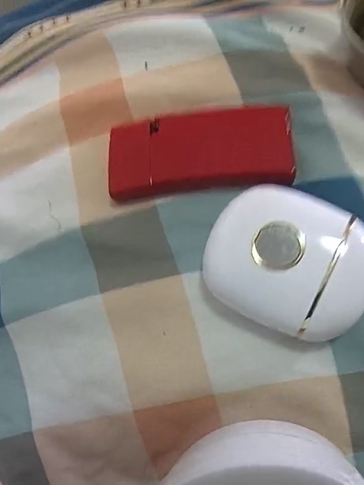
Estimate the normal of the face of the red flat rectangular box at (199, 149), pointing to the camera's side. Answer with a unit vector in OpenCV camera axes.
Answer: (-0.20, -0.31, -0.93)
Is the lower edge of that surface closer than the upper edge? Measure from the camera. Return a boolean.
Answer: true
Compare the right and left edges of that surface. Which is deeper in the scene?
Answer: left
